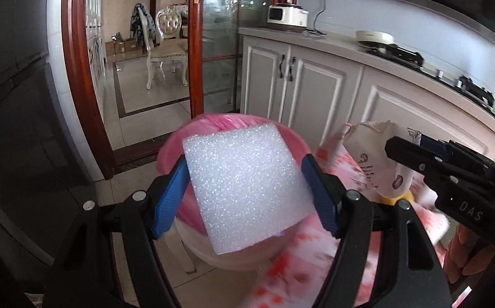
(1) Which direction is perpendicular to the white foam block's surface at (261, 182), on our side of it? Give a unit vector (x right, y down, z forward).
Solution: x=0.22, y=-0.49, z=-0.84
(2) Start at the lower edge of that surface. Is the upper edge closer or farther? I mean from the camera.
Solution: Farther
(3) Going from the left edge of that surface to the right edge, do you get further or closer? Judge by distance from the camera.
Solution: Further
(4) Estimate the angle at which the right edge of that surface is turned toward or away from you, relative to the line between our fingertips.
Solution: Away from me by 12 degrees
